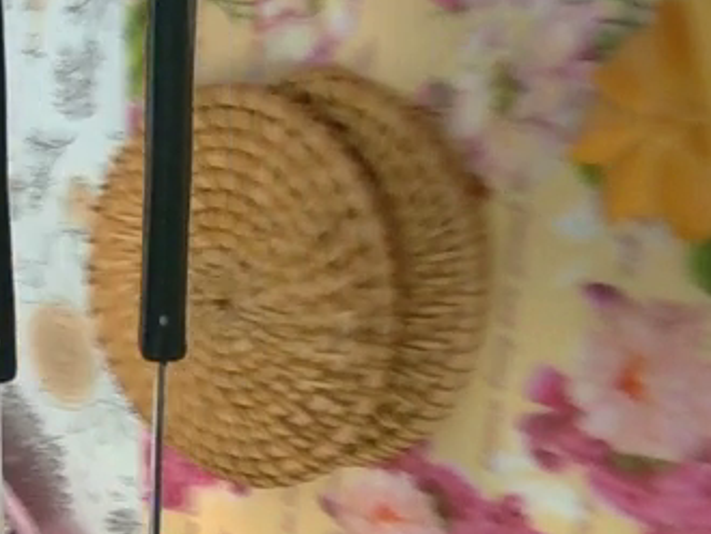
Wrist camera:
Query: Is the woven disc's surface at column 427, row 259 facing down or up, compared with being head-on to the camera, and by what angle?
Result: Down by 7 degrees.
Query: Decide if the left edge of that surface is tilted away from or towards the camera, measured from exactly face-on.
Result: Away.
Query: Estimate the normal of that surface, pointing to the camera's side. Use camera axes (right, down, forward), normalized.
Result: [-0.60, 0.12, -0.79]
